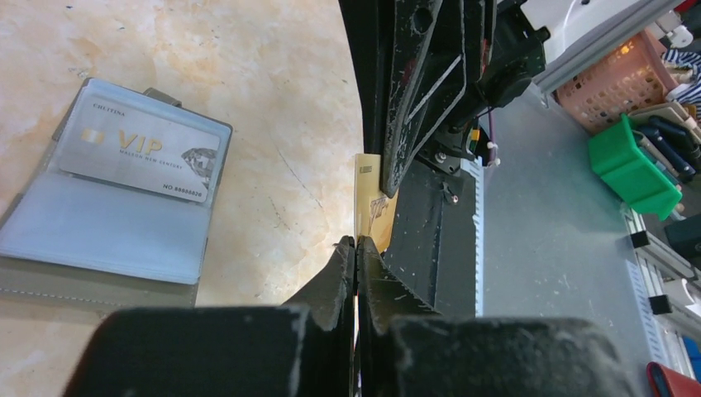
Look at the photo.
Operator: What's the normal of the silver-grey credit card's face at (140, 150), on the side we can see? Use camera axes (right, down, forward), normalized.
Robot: x=0.52, y=-0.29, z=-0.80
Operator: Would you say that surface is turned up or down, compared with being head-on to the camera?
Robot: up
